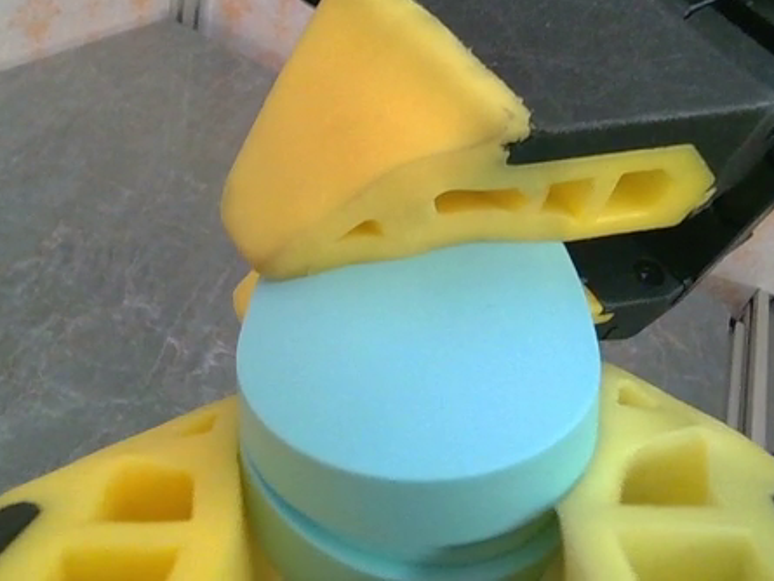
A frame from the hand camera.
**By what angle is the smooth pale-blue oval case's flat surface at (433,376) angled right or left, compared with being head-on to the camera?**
3 deg right

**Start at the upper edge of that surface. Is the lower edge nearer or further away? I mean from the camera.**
Nearer

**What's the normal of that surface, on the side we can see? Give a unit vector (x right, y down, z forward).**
[0.00, -0.79, -0.61]

